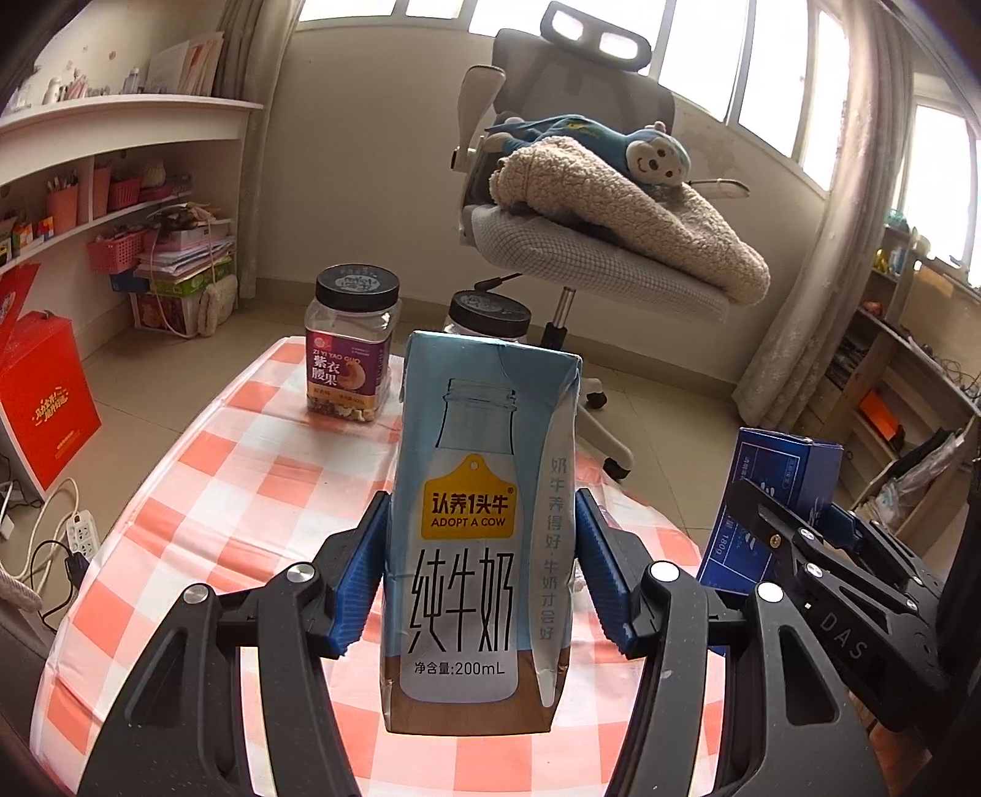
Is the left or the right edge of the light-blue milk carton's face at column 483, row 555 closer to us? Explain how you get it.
Normal (right, down, forward): (0.25, -0.24, -0.94)
Result: the left edge
